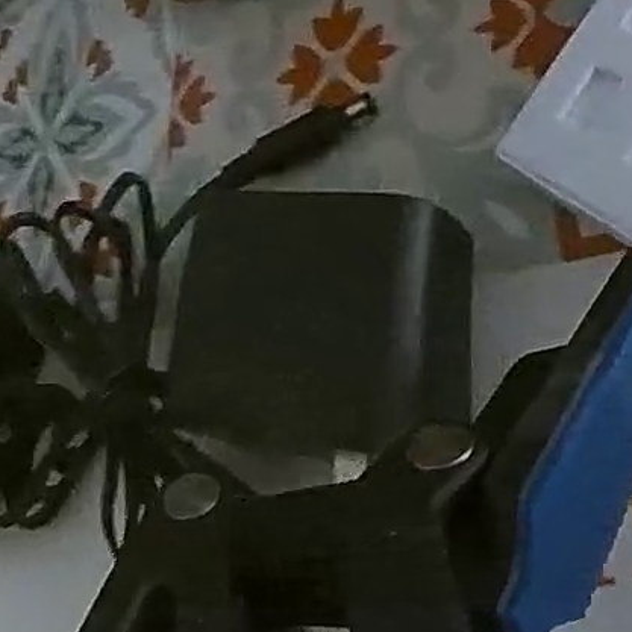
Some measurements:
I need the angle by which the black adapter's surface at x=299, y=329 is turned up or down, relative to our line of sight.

17 deg up

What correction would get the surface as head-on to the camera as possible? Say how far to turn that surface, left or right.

turn it 33 deg right

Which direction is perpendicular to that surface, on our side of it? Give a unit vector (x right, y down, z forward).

[-0.51, -0.26, -0.82]

